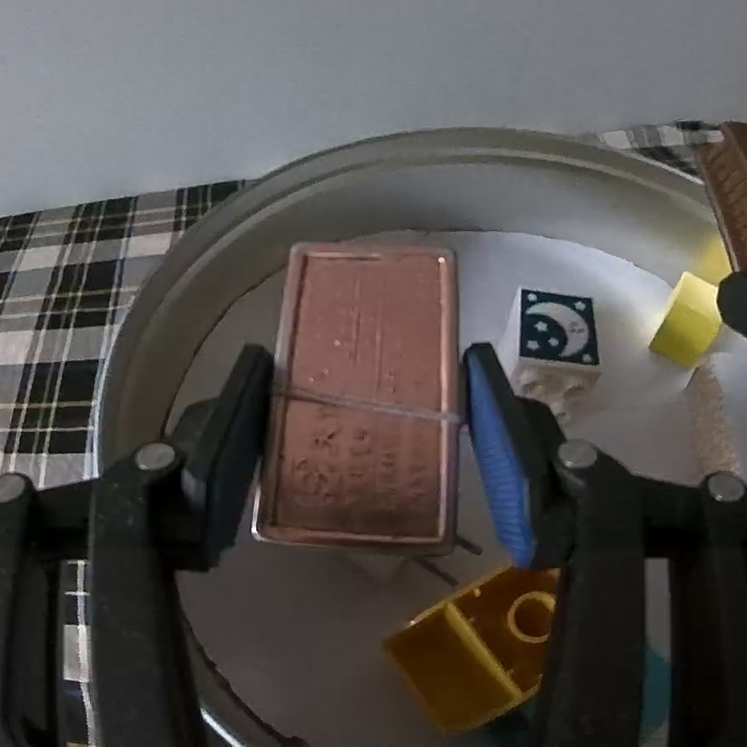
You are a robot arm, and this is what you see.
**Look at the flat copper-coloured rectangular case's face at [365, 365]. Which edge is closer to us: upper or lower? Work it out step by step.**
Normal (right, down, forward): x=-0.03, y=-0.35, z=-0.94
Result: Lower

